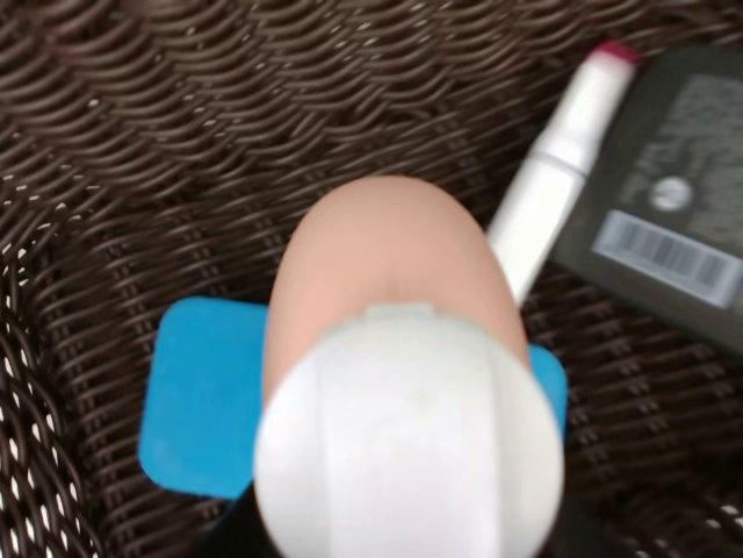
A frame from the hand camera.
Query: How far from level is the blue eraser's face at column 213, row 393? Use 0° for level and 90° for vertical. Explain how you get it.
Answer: Normal (right, down, forward): [-0.04, -0.15, -0.99]
Up: [-0.02, -0.03, -1.00]
Result: 7°
